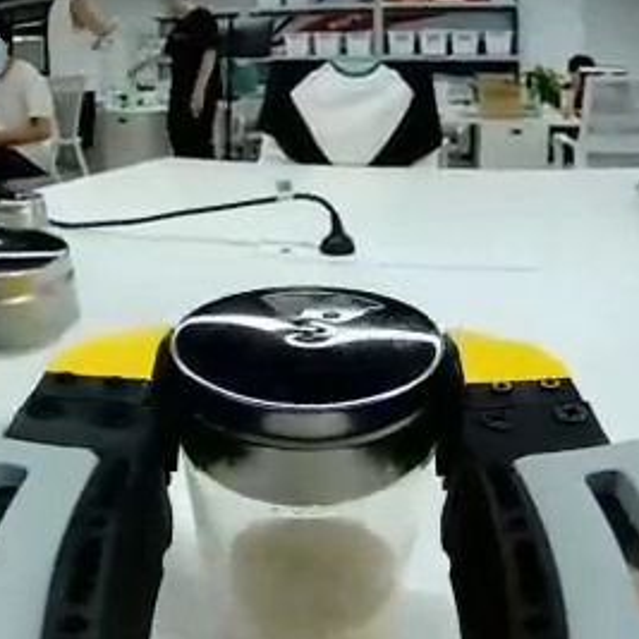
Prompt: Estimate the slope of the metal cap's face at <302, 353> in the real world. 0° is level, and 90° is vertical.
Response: 3°

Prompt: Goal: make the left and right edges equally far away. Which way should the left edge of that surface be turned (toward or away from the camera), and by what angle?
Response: 0°

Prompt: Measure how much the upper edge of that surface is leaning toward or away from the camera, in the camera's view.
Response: 57° away from the camera

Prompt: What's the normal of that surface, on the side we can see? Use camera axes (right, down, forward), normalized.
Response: (0.01, -0.87, -0.49)

